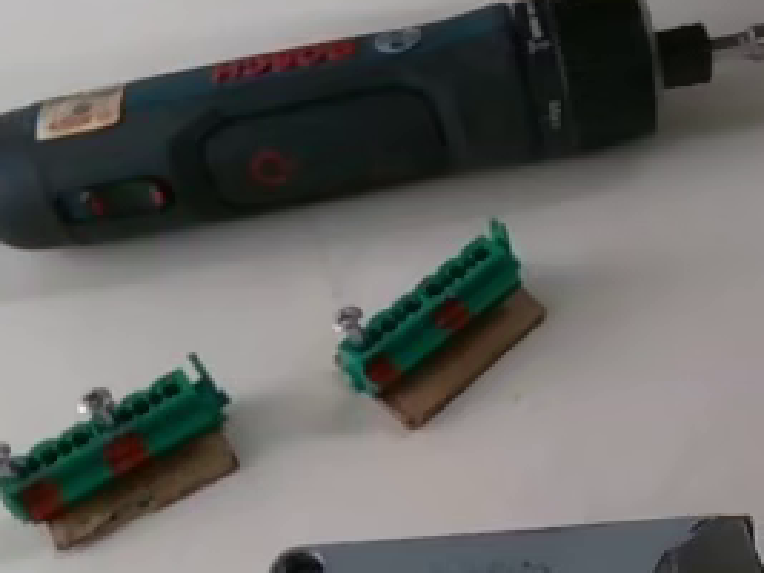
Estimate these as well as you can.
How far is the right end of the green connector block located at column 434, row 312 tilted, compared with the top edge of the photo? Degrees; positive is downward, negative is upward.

-39

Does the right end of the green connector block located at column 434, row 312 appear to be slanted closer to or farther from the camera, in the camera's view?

Farther.

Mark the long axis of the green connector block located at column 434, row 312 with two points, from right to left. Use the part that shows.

column 517, row 244 and column 349, row 381

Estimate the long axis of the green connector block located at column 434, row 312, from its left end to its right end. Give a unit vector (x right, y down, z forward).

x=0.75, y=-0.60, z=0.29

